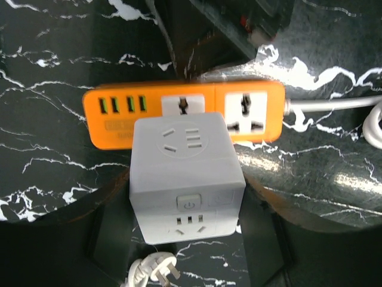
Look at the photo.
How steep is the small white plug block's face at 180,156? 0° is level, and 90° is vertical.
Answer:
66 degrees
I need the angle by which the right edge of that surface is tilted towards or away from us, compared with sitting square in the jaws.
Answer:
2 degrees towards us
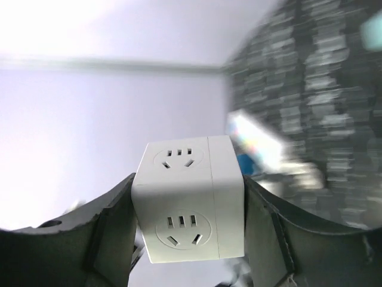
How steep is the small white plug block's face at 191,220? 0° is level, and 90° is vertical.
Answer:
79 degrees
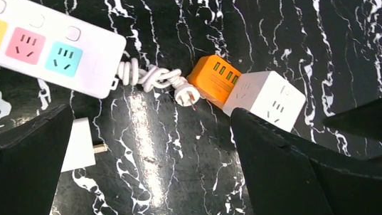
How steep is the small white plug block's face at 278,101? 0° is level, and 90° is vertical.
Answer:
2 degrees
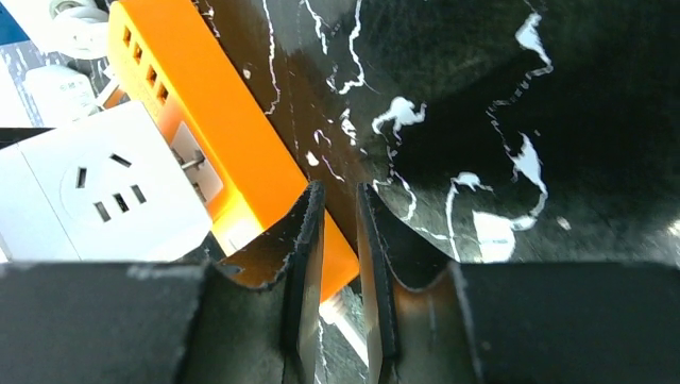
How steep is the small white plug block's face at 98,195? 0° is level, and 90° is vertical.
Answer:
77 degrees
